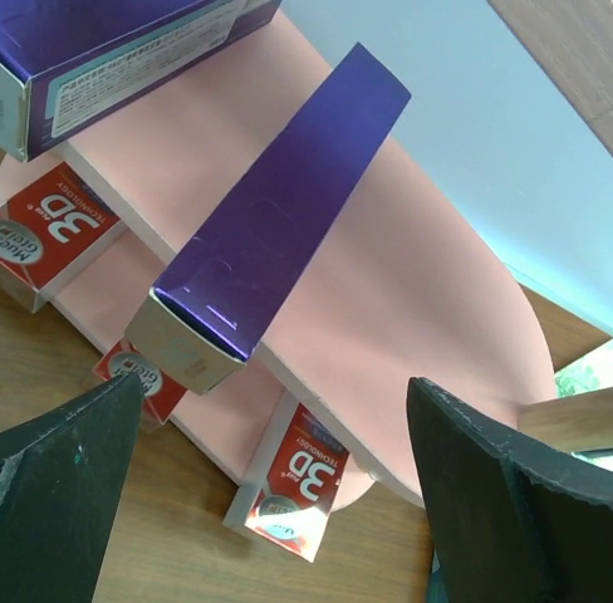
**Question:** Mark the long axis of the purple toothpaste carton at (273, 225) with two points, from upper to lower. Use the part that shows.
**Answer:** (384, 64) and (170, 376)

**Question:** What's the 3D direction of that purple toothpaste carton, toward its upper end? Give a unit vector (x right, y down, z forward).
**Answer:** x=0.40, y=-0.72, z=0.56

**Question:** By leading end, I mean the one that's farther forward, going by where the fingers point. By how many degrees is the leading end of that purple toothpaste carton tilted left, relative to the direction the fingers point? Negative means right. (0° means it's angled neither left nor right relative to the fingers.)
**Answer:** -24

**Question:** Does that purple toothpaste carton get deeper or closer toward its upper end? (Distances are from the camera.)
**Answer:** Deeper

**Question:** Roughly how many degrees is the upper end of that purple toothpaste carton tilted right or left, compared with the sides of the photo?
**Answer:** Right by 34 degrees

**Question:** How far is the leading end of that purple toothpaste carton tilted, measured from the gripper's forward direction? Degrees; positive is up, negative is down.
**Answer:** 5

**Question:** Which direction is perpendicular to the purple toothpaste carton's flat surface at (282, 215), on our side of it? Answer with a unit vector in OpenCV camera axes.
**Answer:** x=0.52, y=-0.33, z=-0.79

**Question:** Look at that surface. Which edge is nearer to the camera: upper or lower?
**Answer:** Lower

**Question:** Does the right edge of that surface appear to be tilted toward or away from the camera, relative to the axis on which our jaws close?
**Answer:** Away

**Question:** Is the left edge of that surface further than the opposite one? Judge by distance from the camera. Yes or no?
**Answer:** No

